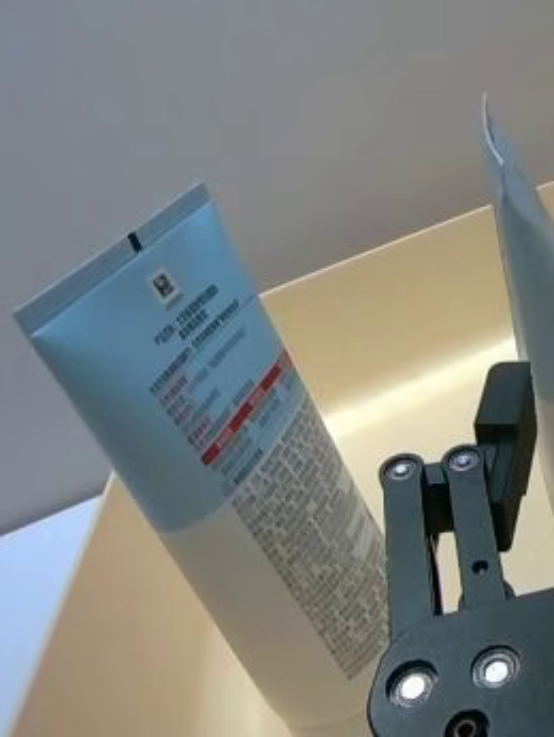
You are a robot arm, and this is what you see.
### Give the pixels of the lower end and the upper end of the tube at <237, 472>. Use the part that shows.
<372, 726> and <104, 218>

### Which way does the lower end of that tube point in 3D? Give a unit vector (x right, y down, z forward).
x=0.41, y=0.87, z=0.26

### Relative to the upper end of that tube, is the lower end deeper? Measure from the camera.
yes

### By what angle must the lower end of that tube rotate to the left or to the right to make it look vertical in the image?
turn it to the left by 28 degrees

